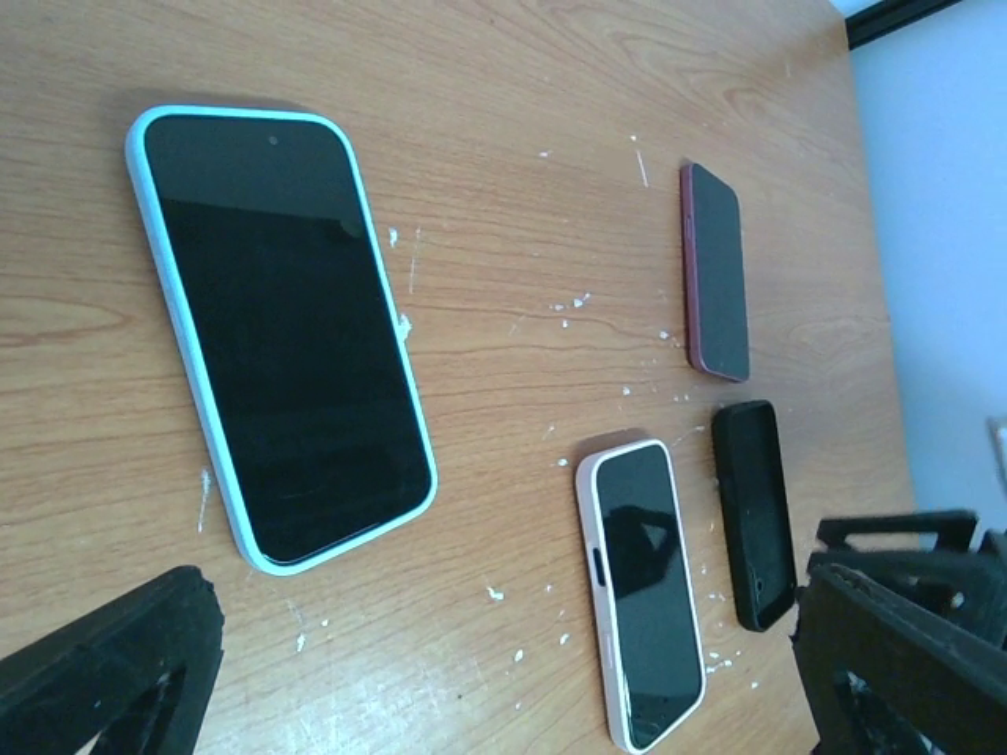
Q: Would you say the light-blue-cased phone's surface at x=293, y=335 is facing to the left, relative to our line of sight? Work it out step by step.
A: Normal (right, down, forward): x=0.68, y=-0.09, z=-0.72
Result: no
